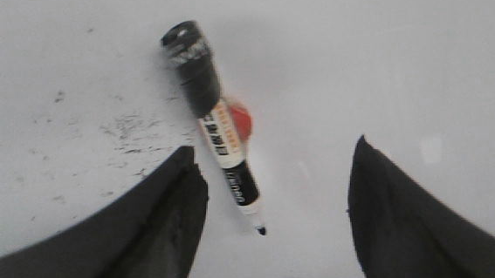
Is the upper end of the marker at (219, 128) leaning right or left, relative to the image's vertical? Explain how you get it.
Ends: upper (176, 24); lower (263, 235)
Result: left
